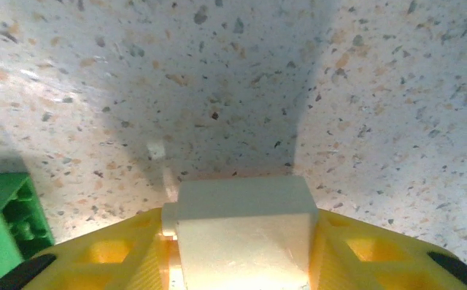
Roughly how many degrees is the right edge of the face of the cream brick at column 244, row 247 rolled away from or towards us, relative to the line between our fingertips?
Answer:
away from us by 3°
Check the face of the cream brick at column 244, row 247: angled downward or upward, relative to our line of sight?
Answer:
downward
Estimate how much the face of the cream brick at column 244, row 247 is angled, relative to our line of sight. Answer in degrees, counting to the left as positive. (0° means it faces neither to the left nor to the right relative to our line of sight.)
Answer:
-6
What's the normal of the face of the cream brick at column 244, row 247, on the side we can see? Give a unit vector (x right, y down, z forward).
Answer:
[0.05, 0.41, -0.91]
